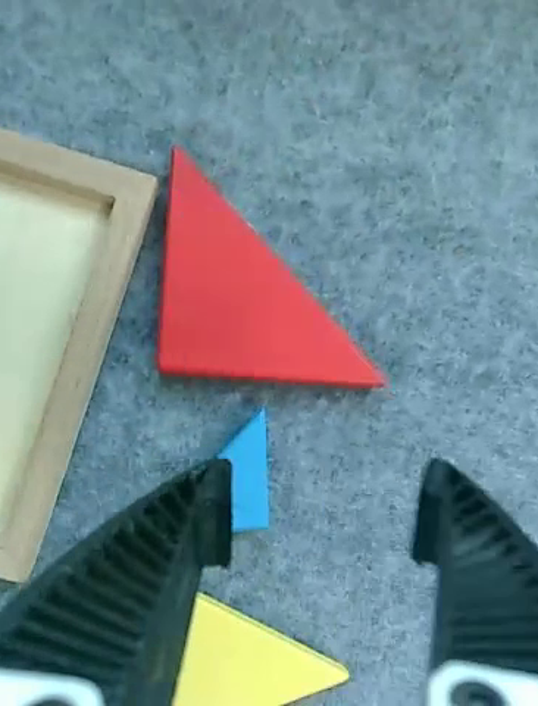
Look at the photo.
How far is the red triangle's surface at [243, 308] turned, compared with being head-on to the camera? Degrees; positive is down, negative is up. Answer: -13
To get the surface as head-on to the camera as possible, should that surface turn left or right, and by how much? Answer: Turn it left by 6 degrees.
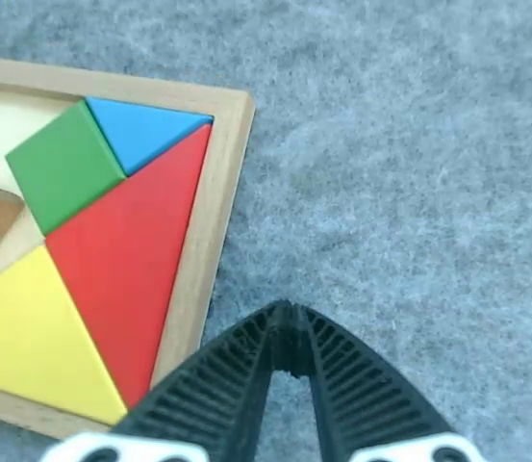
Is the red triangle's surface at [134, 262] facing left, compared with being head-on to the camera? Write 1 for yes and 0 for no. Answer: 1
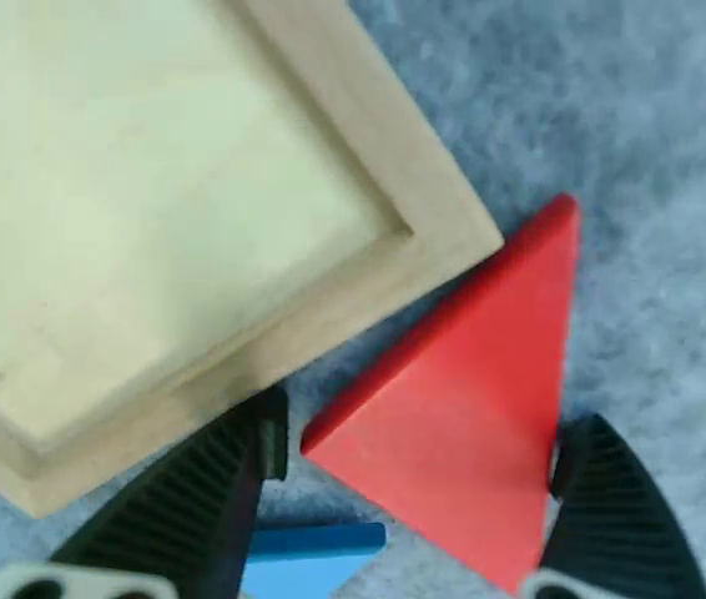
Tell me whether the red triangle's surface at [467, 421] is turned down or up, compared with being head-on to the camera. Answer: Down.
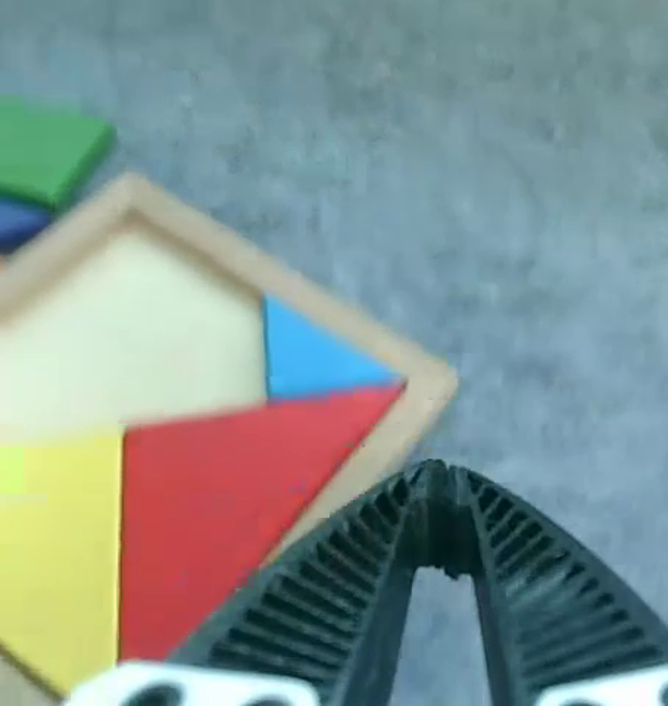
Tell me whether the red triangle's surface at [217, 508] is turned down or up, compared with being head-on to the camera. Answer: Up.
